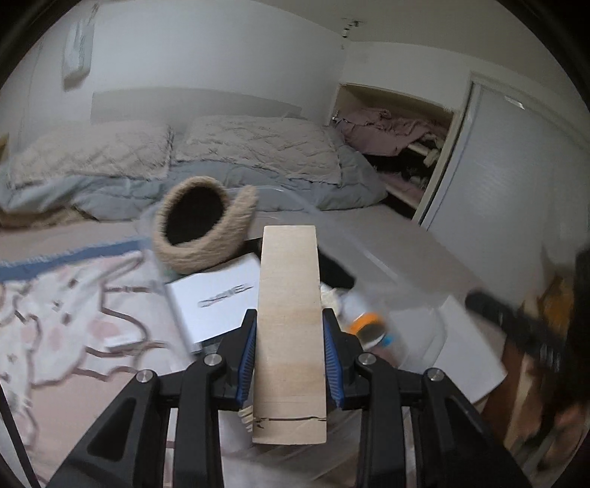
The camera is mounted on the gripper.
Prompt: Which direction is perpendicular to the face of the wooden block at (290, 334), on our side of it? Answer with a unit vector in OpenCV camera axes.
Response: [0.06, -0.58, -0.81]

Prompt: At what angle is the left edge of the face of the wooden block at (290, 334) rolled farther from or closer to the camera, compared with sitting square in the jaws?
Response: 1 degree closer to the camera

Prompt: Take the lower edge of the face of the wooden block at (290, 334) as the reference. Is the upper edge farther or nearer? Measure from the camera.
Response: farther

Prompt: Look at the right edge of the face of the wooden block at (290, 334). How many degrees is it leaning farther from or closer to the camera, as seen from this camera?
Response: 2 degrees farther from the camera

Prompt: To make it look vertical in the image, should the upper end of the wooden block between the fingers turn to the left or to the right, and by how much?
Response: turn it 1 degree to the right

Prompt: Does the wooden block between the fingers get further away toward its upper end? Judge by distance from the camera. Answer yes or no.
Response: yes

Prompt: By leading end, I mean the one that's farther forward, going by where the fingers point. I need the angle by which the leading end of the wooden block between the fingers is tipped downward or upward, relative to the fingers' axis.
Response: 43 degrees upward

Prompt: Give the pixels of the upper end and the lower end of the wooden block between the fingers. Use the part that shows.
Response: (287, 225) and (289, 444)

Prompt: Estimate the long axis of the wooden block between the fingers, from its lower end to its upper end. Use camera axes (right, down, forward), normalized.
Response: [-0.03, -0.82, 0.57]

